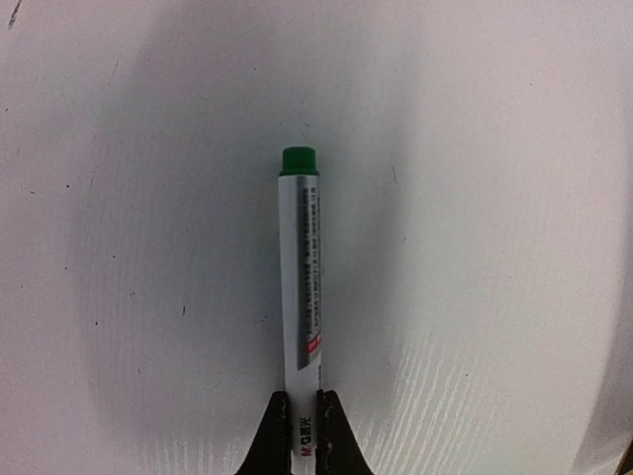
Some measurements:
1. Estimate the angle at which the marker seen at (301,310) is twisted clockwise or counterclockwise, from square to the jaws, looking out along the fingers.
1 deg counterclockwise
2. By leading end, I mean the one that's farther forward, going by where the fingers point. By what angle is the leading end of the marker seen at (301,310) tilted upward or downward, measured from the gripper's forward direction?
65 deg upward
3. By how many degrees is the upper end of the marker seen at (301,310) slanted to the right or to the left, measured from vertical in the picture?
1 deg to the left
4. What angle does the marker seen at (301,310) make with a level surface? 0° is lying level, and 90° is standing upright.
1 deg
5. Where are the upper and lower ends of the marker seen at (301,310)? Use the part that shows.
(298,146) and (304,474)
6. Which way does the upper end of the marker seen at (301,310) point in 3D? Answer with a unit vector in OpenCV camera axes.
(-0.01, -1.00, -0.03)
